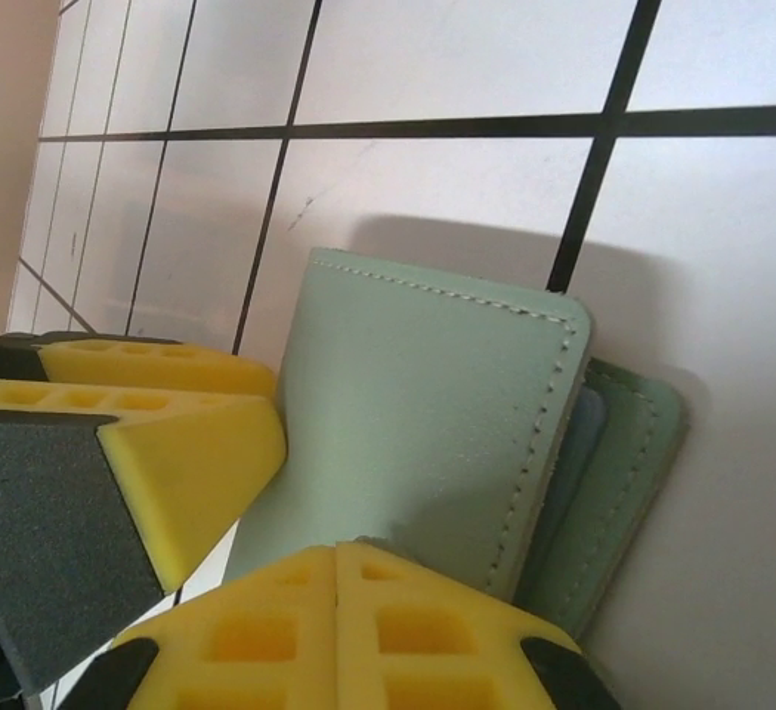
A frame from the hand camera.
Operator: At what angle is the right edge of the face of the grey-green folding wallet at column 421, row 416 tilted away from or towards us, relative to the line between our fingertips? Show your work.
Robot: Normal (right, down, forward): [-0.71, -0.11, -0.70]
Line between the fingertips: [1.00, -0.02, 0.09]
Result: Towards by 50°.
